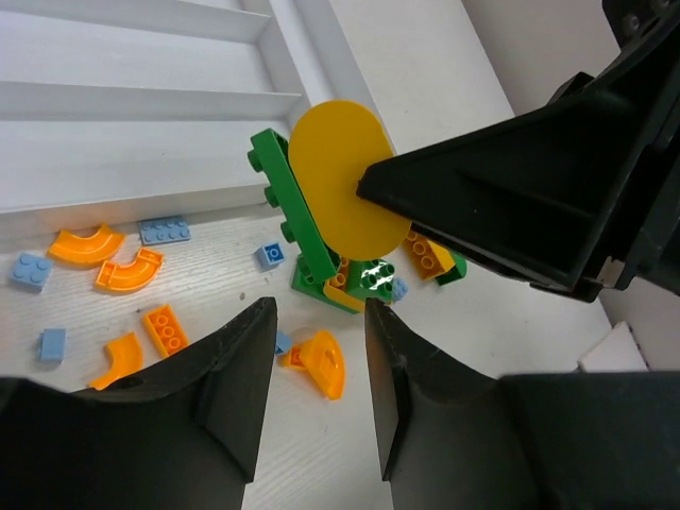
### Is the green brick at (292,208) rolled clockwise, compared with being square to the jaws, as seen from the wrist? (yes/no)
No

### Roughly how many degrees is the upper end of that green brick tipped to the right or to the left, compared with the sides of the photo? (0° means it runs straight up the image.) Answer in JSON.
{"direction": "left", "degrees": 25}

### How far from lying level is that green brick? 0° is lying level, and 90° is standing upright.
8 deg

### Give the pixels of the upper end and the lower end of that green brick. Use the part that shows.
(258,133) and (325,280)

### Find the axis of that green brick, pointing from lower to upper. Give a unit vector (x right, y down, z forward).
(-0.41, -0.91, -0.09)

